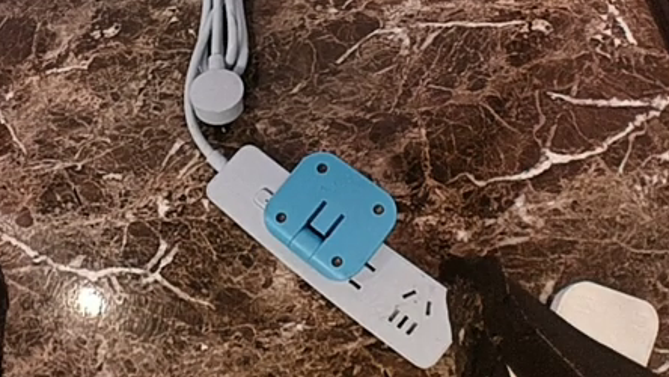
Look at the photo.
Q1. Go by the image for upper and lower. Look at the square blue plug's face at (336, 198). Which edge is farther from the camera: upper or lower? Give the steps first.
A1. Normal (right, down, forward): (-0.06, -0.22, -0.97)
Result: Upper.

